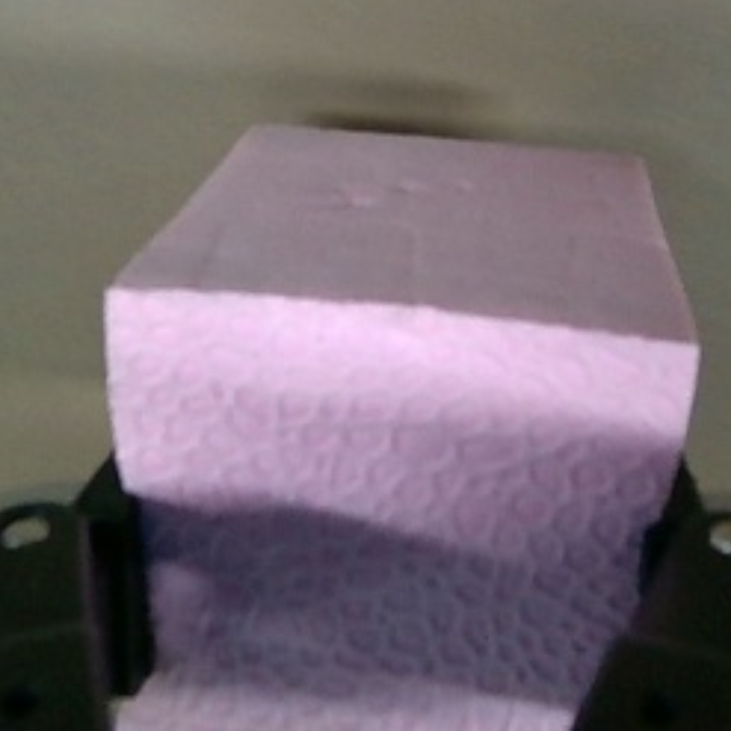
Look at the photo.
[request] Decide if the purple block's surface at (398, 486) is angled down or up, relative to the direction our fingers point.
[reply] Down
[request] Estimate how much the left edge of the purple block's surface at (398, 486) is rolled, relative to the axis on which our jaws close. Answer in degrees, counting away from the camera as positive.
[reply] 2
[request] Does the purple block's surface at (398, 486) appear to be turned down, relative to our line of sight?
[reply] Yes
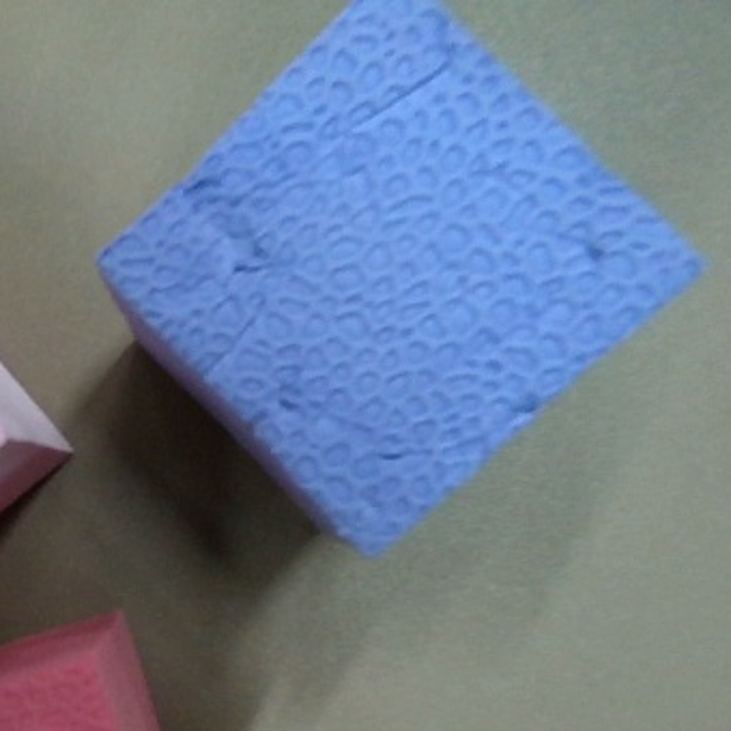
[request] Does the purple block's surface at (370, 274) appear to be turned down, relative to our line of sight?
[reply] No
